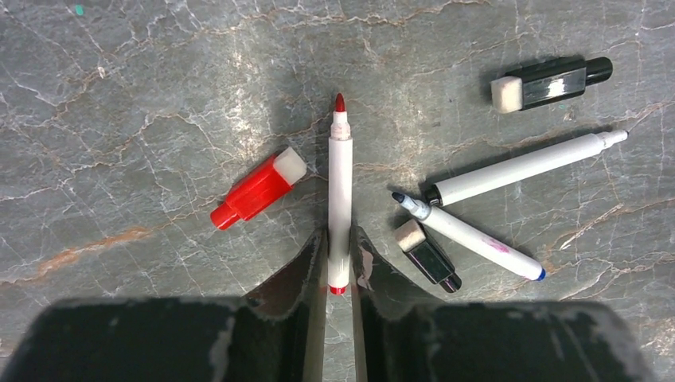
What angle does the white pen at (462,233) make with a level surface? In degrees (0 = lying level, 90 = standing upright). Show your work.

Ends: left (392,194); right (543,278)
Axis, right to left (right, down, forward): x=-0.86, y=-0.45, z=-0.25
Up: x=0.07, y=0.42, z=-0.90
Result: 1 degree

